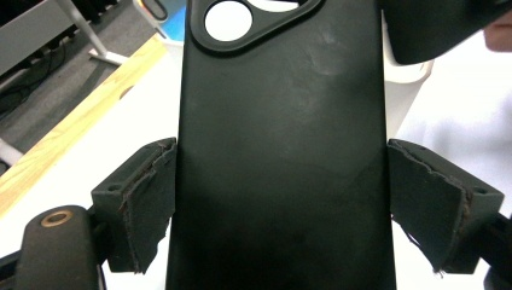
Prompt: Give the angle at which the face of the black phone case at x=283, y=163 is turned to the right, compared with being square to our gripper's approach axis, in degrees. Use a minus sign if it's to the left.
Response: -4

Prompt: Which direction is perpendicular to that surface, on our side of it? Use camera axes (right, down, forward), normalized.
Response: x=-0.06, y=-0.14, z=-0.99

